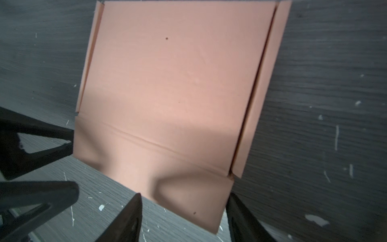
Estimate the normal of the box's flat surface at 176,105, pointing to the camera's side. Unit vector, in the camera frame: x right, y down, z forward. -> x=-0.28, y=-0.02, z=-0.96
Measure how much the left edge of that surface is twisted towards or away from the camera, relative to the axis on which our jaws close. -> away by 20°
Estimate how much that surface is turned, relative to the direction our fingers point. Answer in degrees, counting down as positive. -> -28
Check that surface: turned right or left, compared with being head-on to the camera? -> left
